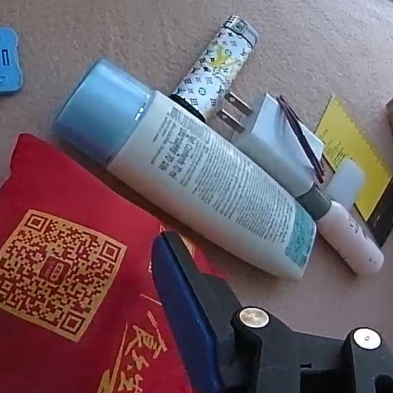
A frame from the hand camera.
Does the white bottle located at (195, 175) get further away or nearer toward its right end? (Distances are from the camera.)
Further away.
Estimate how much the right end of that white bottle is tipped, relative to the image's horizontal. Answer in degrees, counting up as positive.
-37
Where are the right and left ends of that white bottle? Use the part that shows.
(309, 265) and (76, 87)
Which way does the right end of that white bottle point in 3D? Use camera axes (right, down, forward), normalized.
(0.76, 0.56, 0.33)
